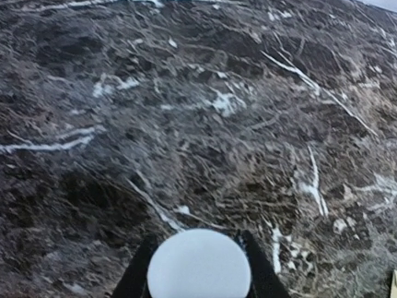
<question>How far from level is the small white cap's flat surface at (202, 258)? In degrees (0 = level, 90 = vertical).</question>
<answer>11°</answer>
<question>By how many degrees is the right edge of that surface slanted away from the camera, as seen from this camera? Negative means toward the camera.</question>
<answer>4</answer>
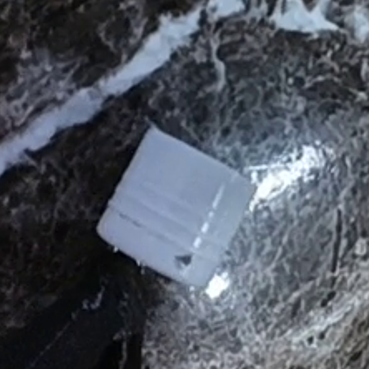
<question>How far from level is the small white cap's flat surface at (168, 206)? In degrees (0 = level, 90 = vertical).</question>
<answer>40°</answer>
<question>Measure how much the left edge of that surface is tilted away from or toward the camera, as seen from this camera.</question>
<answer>9° away</answer>
